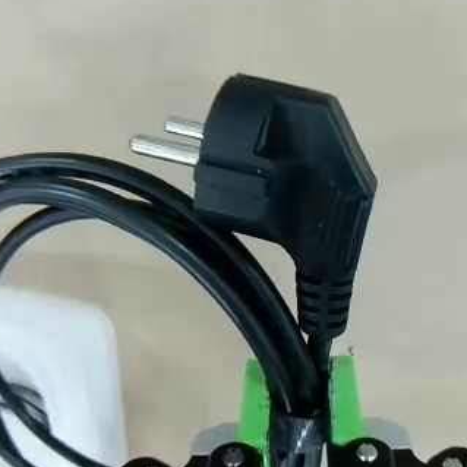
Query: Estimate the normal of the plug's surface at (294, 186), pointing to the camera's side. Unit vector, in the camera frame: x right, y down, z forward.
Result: [-0.30, 0.37, -0.88]
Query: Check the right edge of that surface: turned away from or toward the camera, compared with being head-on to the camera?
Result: toward
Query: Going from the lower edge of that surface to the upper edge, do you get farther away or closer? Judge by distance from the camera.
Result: closer
